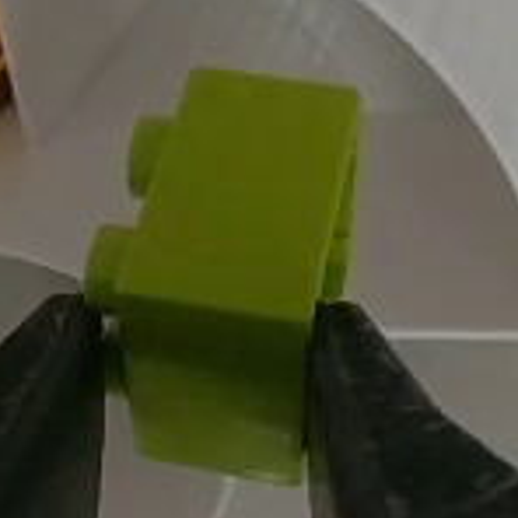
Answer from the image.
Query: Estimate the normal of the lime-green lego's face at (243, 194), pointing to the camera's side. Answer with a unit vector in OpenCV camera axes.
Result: [0.05, -0.52, -0.85]
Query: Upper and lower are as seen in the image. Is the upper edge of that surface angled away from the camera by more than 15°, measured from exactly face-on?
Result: Yes
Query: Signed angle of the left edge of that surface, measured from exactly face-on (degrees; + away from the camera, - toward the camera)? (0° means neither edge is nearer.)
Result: -3
